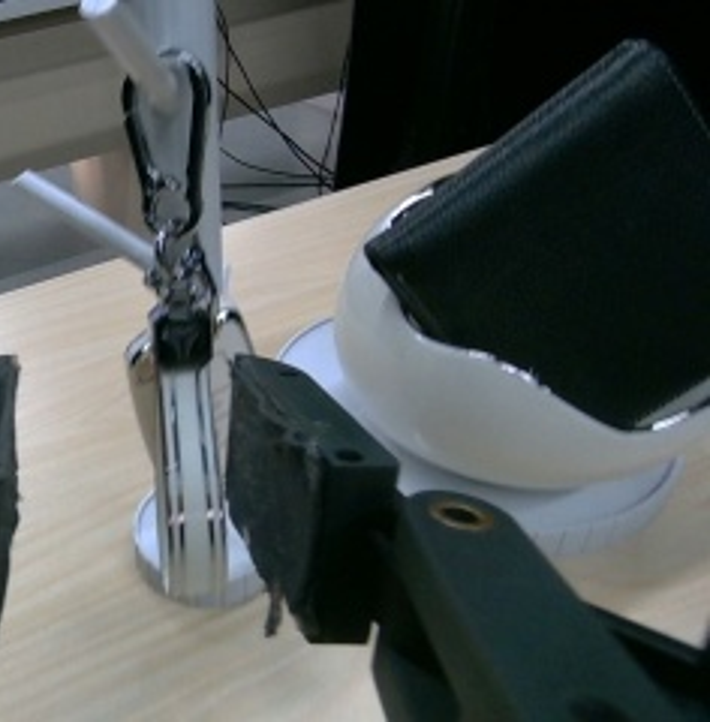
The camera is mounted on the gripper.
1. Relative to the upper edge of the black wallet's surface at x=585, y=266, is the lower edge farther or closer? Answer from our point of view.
farther
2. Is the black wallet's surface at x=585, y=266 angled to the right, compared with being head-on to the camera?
yes
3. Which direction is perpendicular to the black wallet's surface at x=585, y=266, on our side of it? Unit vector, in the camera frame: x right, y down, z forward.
x=0.31, y=0.31, z=-0.90
